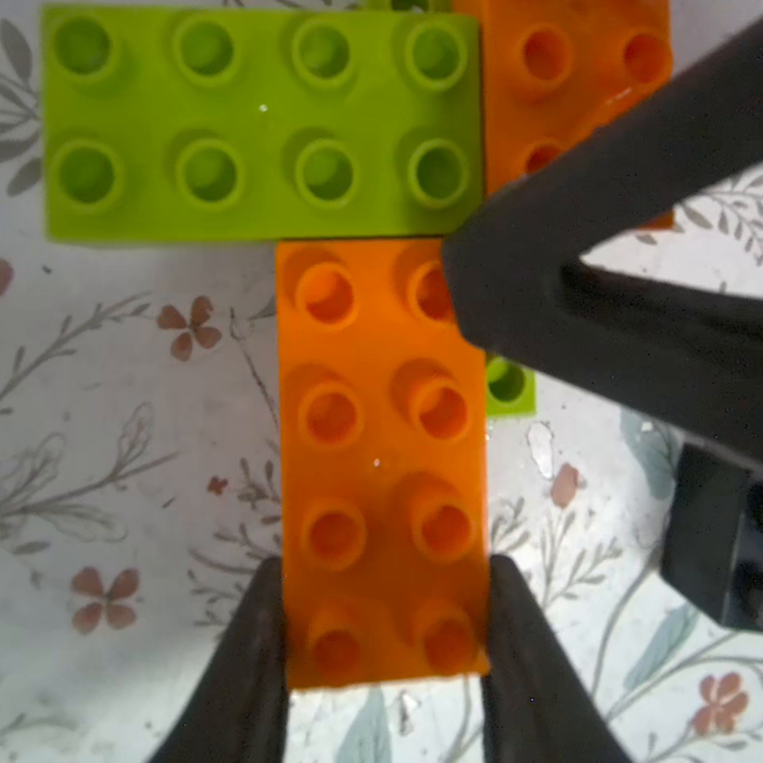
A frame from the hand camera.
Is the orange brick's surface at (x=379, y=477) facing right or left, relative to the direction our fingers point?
right

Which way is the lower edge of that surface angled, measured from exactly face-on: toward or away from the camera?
away from the camera

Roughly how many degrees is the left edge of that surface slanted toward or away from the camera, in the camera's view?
6° toward the camera

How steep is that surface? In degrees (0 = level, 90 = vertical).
1°

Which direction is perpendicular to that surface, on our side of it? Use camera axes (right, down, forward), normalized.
(0.10, 0.16, -0.98)

